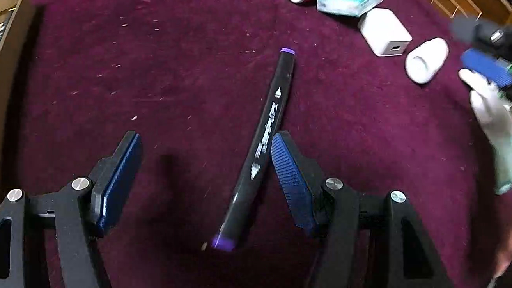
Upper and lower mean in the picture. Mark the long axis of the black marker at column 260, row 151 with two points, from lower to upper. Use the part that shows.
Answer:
column 222, row 251 and column 289, row 48
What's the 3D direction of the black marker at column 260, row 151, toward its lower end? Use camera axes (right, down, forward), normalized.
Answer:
(-0.29, 0.89, -0.35)
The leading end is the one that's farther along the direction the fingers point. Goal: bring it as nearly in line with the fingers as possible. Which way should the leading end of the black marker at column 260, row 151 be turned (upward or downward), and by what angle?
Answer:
turn it down by 41°
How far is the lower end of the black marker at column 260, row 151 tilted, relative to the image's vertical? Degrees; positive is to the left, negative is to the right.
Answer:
18
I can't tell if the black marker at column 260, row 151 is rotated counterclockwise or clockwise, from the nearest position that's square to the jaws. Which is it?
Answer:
CW
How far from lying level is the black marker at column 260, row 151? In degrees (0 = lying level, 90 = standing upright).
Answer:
2°
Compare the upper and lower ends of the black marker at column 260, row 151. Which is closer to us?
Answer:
lower
